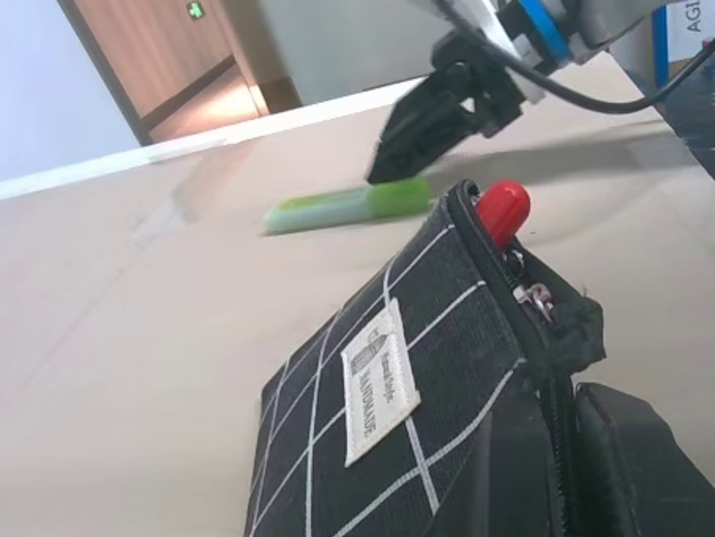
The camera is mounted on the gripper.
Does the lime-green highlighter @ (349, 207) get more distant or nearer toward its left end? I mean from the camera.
more distant

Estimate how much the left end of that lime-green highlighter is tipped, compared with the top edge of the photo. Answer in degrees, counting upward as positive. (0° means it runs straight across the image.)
-9

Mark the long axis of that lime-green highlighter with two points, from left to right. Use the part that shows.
(265, 221) and (431, 194)

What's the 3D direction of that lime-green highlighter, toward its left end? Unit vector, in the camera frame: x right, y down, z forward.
x=-0.84, y=0.12, z=0.53

